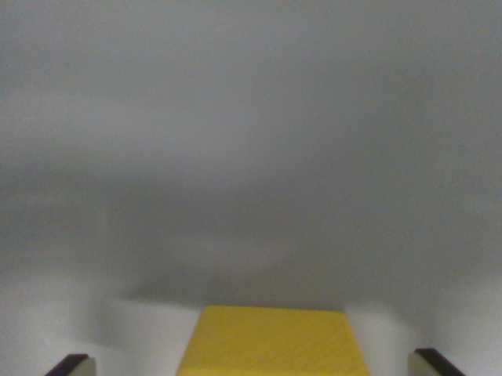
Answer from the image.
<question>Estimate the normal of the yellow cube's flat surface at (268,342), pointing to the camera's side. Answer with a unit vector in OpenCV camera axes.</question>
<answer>[0.04, -0.99, -0.11]</answer>
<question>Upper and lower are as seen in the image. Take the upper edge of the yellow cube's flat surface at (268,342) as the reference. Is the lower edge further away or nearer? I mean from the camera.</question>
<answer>Nearer</answer>
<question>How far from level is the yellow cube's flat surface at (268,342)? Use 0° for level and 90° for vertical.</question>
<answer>90 degrees</answer>
